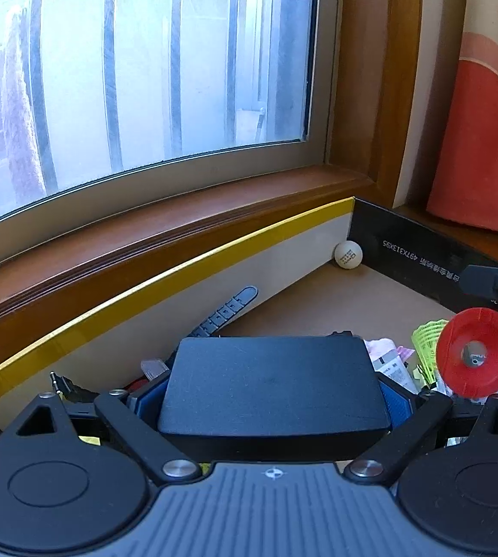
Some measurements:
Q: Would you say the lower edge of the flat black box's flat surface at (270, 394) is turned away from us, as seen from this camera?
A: No
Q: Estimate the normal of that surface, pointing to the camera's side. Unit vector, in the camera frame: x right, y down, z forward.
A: x=-0.04, y=-0.84, z=-0.54
